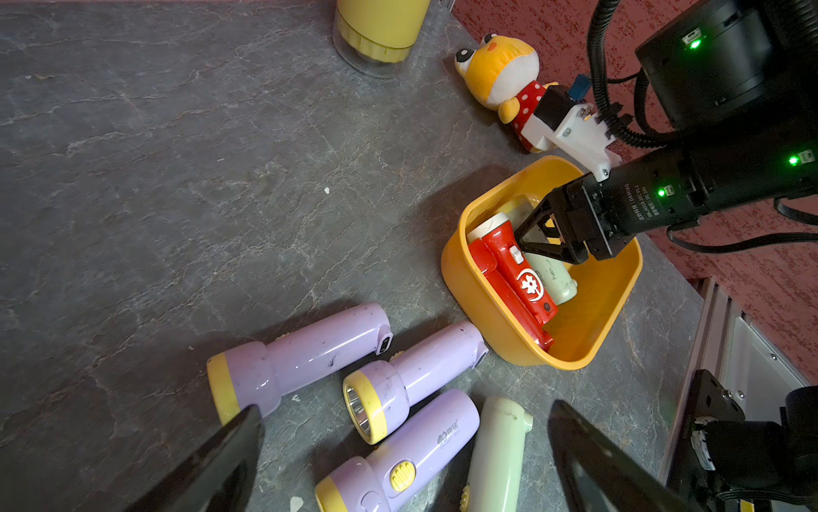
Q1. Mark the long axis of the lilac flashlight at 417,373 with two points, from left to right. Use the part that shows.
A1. 351,418 and 478,330

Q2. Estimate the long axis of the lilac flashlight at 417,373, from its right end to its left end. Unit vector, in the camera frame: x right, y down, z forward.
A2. x=-0.75, y=0.24, z=-0.61

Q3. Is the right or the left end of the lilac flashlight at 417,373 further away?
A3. right

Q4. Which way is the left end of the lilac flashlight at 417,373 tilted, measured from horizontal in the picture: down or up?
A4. down

